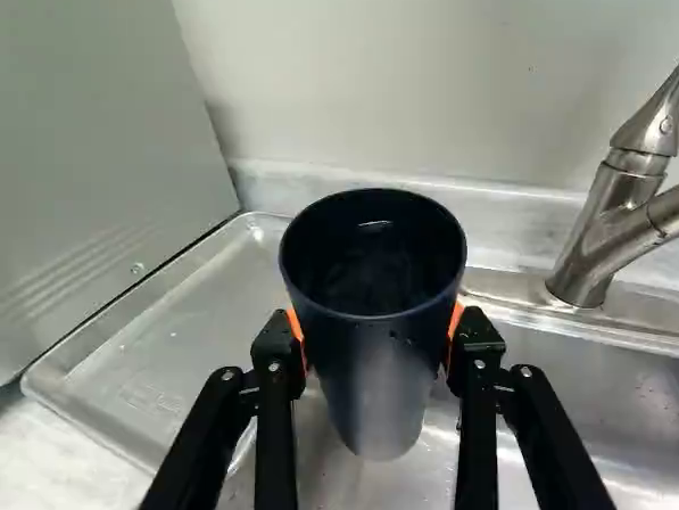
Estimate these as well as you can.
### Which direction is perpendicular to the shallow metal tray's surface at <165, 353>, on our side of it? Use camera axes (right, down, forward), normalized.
x=-0.09, y=-0.82, z=-0.56

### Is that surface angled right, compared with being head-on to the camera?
No.

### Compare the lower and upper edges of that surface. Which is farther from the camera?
The upper edge.

